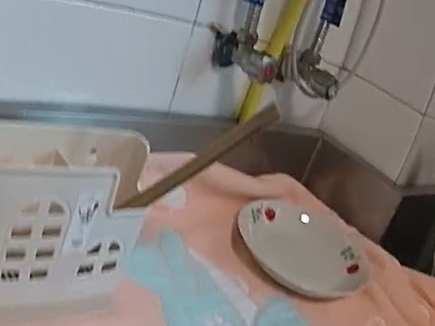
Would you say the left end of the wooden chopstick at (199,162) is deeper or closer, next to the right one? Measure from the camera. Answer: Deeper
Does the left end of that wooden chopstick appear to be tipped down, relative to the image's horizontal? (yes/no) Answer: Yes
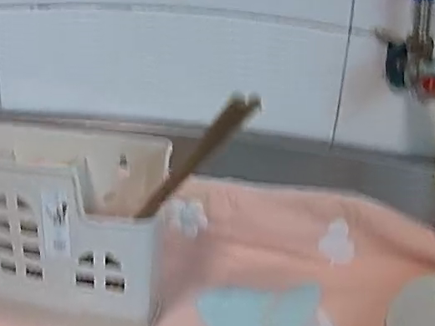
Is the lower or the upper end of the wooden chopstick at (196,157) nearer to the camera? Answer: The upper end
